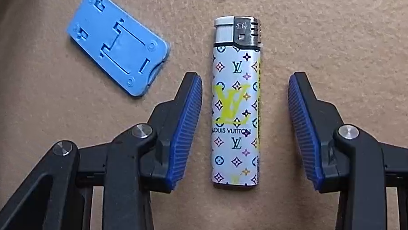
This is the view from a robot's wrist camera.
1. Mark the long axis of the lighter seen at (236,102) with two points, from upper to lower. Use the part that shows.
(236,16) and (236,187)
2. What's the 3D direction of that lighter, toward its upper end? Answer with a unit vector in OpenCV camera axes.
[0.01, -1.00, -0.09]
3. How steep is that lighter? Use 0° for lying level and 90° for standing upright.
3 degrees
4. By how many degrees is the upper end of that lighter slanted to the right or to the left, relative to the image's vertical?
0 degrees
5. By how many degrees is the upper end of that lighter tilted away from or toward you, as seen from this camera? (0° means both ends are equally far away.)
3 degrees toward me
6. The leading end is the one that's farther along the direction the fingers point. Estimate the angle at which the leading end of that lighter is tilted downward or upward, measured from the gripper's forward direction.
58 degrees upward
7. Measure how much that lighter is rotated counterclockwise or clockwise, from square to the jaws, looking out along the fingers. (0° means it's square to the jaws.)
0 degrees
